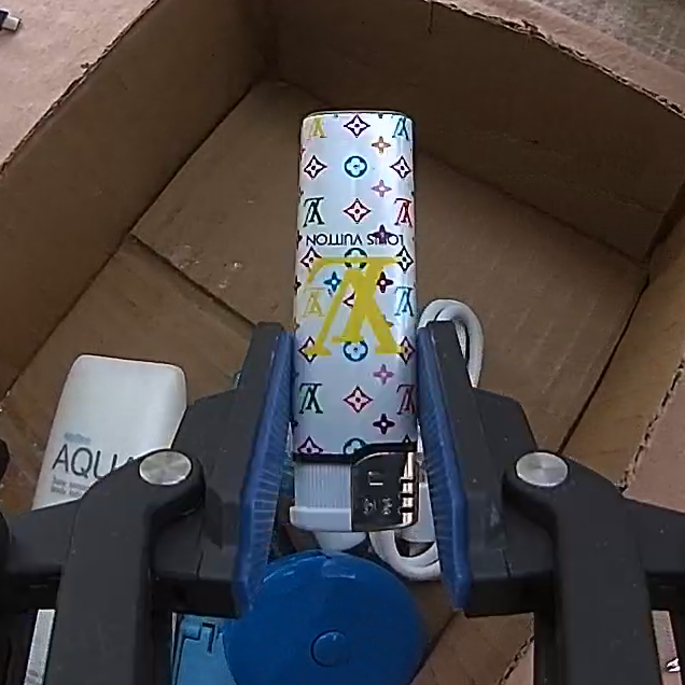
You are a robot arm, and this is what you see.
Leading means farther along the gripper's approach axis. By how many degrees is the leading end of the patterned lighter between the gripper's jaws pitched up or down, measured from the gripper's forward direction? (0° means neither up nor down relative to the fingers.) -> 55° up
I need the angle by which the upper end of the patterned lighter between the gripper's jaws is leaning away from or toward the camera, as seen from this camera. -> 7° away
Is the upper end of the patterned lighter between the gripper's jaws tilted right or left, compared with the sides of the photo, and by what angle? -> 0°
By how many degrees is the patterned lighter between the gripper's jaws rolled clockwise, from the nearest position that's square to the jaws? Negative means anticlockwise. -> 0
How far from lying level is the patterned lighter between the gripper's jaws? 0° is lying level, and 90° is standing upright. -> 11°
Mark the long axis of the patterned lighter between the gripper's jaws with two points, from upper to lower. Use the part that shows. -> (355, 112) and (354, 531)
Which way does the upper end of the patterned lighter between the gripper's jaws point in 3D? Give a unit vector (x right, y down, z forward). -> (0.01, -1.00, 0.09)
